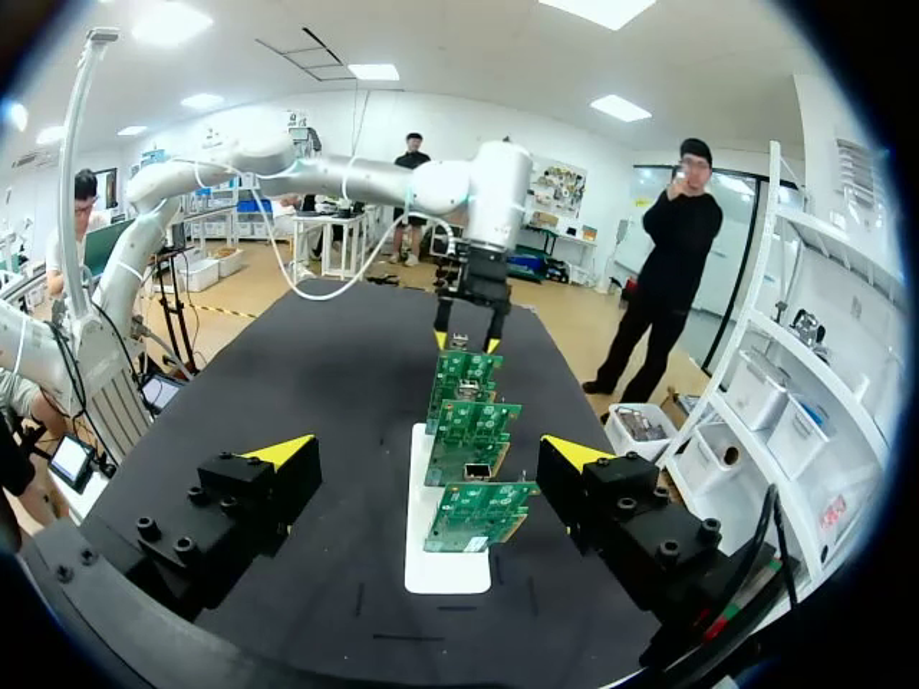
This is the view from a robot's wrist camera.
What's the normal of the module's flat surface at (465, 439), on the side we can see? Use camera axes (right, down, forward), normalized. x=0.07, y=0.48, z=-0.88
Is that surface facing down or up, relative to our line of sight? Down
